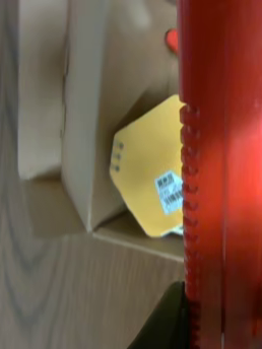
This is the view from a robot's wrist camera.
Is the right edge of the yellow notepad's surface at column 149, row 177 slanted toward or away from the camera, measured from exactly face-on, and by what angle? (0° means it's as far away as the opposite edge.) 28 degrees toward
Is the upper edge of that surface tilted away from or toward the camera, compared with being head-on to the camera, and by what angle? 7 degrees toward
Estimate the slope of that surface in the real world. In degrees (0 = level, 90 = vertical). 5 degrees
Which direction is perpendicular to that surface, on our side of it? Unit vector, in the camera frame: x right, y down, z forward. (-0.51, 0.11, -0.85)
